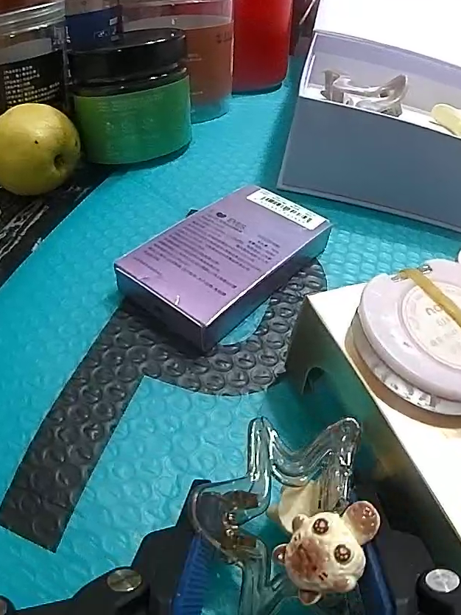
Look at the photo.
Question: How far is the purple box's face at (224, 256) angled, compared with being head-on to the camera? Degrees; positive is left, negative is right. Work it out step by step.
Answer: Normal (right, down, forward): [0.08, -0.68, -0.72]
Result: -7

